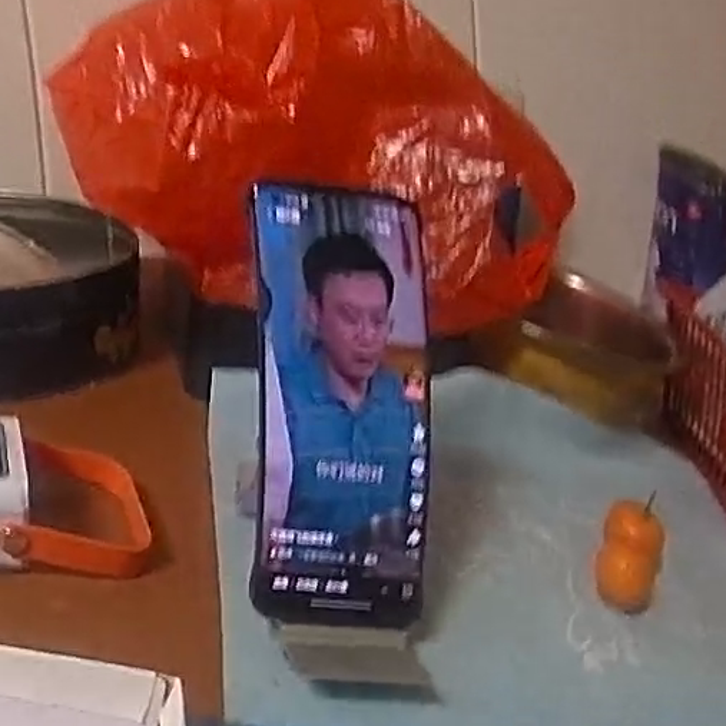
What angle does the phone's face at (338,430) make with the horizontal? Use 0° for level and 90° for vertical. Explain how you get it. Normal (right, down, forward): [0.35, -0.07, -0.93]
Up: [0.19, -0.92, -0.34]
Result: 63 degrees
